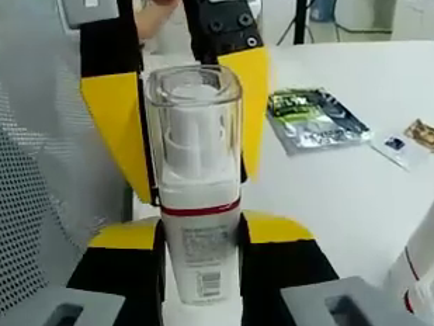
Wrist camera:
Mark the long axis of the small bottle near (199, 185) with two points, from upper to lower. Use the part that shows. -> (193, 65) and (207, 303)
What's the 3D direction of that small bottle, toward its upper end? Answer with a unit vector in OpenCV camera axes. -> x=-0.03, y=-0.88, z=-0.48
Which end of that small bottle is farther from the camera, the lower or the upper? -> lower
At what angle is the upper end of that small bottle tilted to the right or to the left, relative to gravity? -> 1 deg left
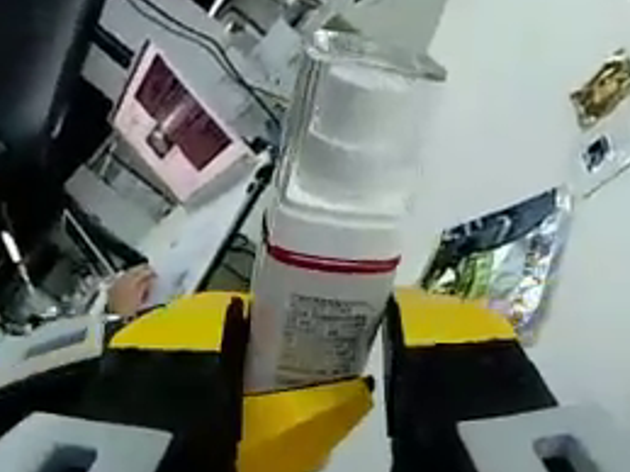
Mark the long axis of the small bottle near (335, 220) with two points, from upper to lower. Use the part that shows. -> (367, 37) and (299, 401)
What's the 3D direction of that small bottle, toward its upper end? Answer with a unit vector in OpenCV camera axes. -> x=0.15, y=-0.89, z=-0.43
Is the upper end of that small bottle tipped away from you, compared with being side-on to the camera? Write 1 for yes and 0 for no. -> 0
